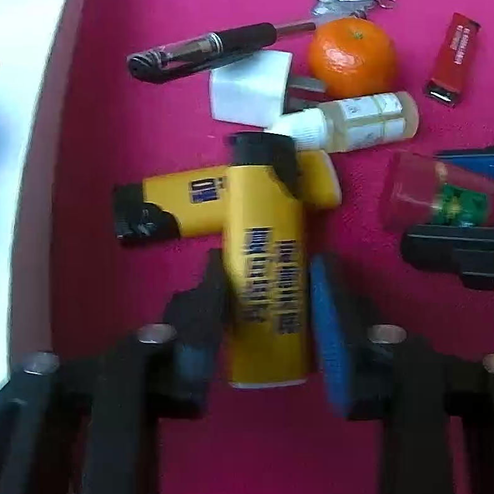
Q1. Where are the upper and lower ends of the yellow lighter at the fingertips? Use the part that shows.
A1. 264,132 and 271,387

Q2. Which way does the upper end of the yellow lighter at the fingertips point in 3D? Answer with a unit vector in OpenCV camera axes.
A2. x=-0.01, y=-0.98, z=0.18

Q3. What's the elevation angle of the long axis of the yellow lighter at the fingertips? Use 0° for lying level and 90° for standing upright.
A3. 12°.

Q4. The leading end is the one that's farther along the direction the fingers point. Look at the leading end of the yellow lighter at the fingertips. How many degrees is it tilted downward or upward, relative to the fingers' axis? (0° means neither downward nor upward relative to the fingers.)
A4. 53° up.

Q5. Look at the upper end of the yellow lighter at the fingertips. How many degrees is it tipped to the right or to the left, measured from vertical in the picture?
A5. 2° left.

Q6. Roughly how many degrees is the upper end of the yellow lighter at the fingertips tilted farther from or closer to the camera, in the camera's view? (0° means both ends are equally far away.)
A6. 9° farther.

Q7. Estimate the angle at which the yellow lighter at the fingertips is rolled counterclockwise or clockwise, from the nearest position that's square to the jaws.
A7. 2° CCW.

